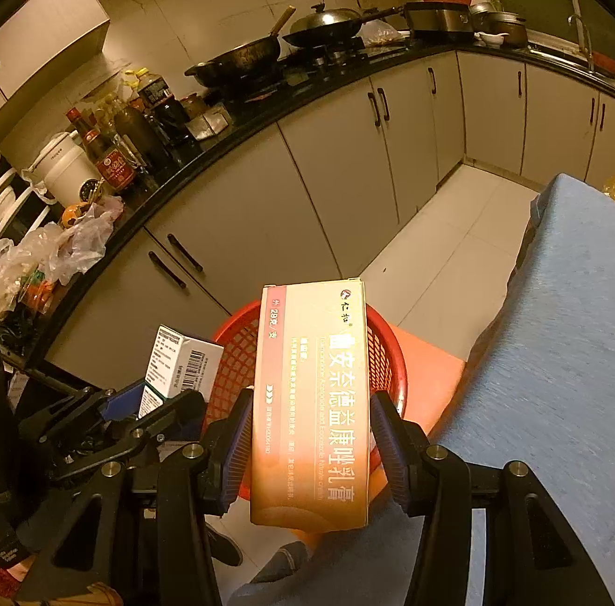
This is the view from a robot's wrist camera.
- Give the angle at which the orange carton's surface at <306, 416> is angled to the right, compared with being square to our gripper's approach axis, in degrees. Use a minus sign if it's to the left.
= -11
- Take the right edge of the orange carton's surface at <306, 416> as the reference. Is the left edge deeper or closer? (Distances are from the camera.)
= deeper
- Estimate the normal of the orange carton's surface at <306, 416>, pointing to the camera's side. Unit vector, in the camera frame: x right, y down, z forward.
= [-0.16, -0.43, -0.89]
